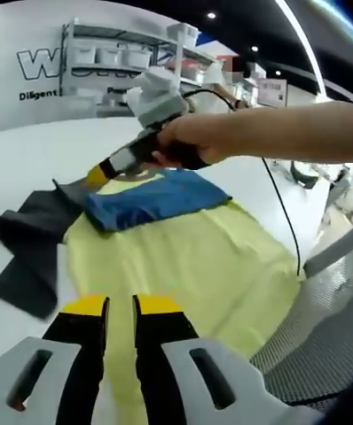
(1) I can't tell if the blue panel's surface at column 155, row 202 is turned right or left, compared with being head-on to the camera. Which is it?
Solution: right
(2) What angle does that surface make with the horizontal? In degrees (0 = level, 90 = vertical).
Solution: 1 deg
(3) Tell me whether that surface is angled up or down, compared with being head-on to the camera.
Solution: up
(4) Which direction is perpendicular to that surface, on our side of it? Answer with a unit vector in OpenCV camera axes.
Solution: [0.22, -0.80, -0.55]
